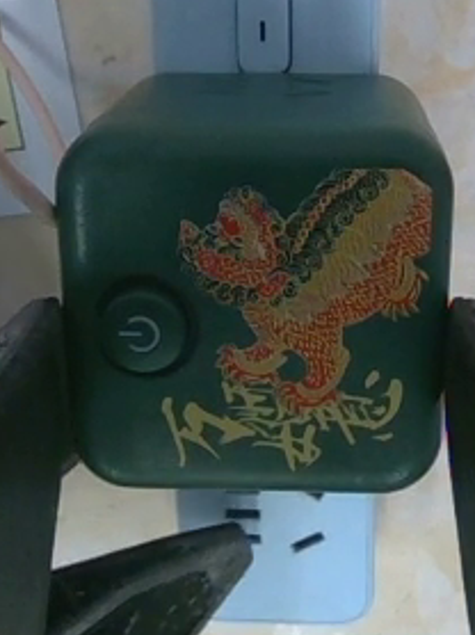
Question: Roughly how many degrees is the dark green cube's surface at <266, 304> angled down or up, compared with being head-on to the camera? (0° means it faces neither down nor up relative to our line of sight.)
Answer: down by 18 degrees

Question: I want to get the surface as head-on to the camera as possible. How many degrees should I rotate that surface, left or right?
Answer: turn it right by 4 degrees

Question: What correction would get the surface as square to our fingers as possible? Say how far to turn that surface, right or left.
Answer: turn it right by 3 degrees

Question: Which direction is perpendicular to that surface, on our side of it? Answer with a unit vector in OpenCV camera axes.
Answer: (-0.09, 0.33, -0.94)

